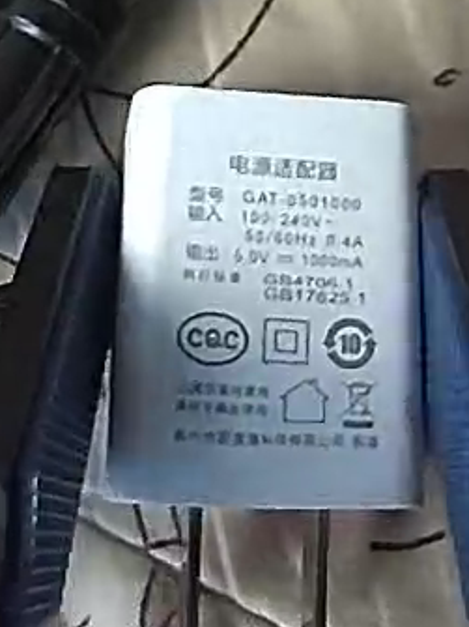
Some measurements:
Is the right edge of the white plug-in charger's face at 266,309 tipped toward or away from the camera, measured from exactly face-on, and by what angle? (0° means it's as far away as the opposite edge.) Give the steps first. Normal (right, down, forward): x=0.11, y=-0.11, z=-0.99
Result: 8 degrees away from the camera
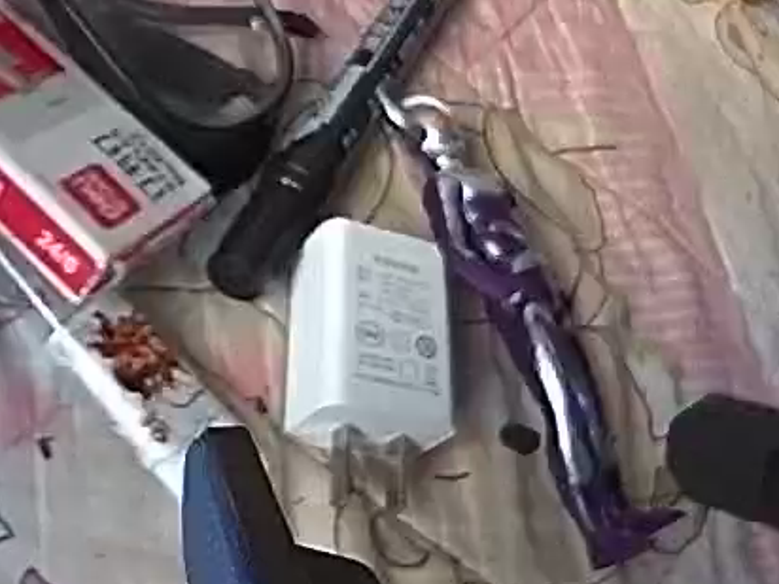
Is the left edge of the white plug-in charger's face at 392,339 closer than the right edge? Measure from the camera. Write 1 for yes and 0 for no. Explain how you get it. Normal (right, down, forward): x=0.50, y=-0.43, z=-0.75
Result: 1
